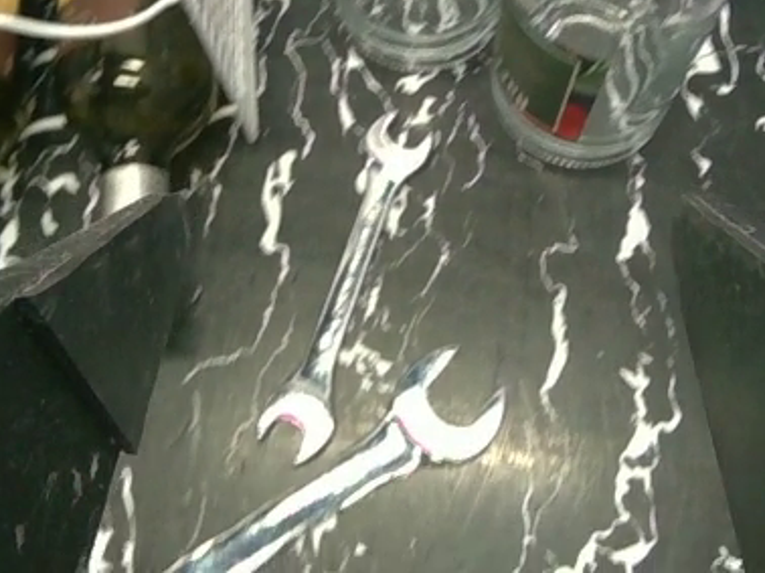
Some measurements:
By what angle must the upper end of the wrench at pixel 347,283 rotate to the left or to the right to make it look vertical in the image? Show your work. Ends: upper 405,120; lower 284,460
Result: Turn it 19 deg to the left.
